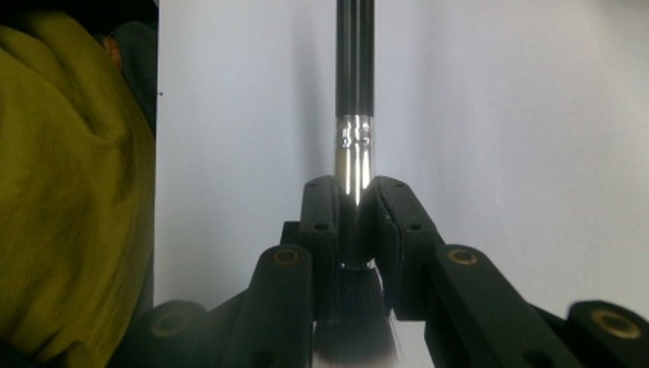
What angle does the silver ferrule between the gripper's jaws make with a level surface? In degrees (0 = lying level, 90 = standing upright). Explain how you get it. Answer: Ends: upper x=359, y=115; lower x=351, y=204
Axis, lower to upper (right, down, forward): [0.07, -0.98, -0.20]
Up: [-0.05, -0.21, -0.98]
Result: 23°.
